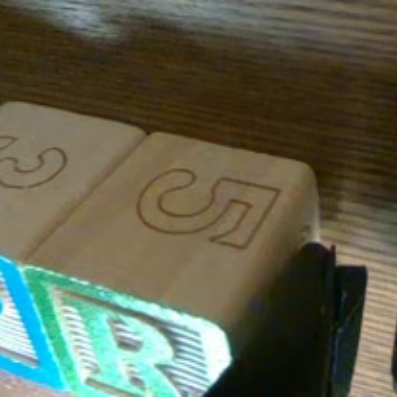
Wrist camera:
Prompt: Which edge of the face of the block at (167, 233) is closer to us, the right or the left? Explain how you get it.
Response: Normal (right, down, forward): (-0.15, -0.70, -0.70)
Result: Right

